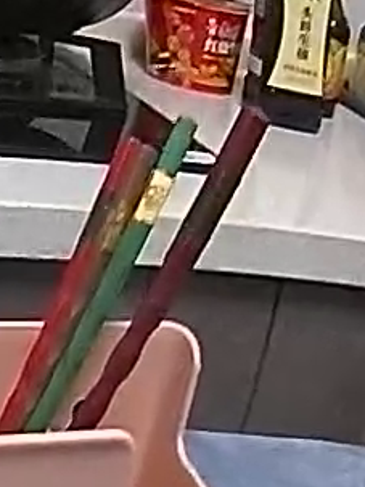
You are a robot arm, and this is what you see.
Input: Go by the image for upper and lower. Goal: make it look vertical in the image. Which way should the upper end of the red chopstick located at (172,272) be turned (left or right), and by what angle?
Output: turn it left by 29°
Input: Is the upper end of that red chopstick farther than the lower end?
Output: no
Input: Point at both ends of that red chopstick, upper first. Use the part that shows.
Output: (258,109) and (78,431)
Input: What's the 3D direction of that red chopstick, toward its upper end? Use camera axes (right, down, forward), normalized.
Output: [0.51, -0.84, -0.19]
